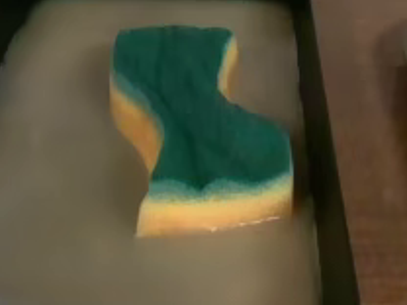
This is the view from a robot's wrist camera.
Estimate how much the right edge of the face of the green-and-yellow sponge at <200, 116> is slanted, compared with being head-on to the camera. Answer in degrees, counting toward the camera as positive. 3
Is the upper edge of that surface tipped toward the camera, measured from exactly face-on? nope
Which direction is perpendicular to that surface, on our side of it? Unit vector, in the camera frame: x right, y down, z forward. [-0.03, -0.65, -0.76]
